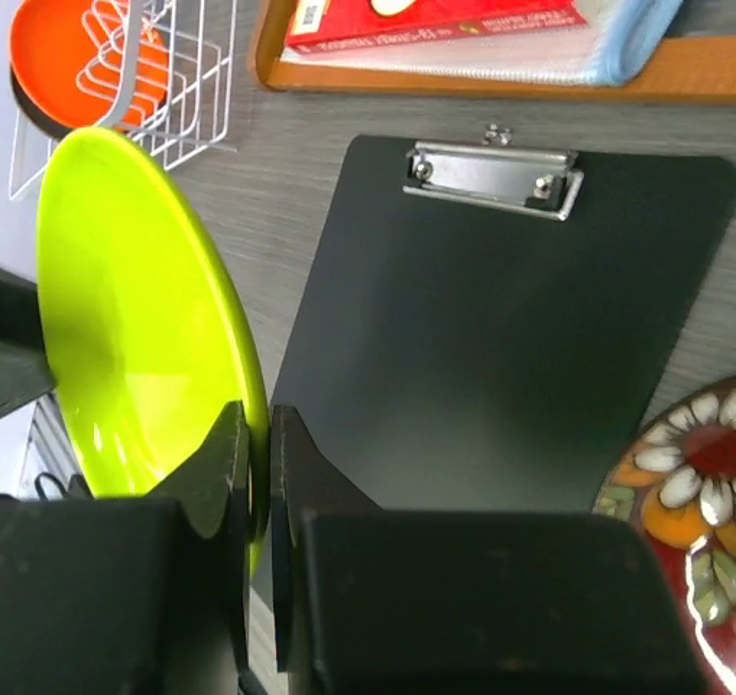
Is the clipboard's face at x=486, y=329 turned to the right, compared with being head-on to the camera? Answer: no
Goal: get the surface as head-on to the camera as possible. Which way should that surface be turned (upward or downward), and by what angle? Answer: turn it 8° downward
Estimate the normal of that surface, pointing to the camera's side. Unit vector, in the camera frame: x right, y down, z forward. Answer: x=-0.68, y=-0.09, z=-0.73
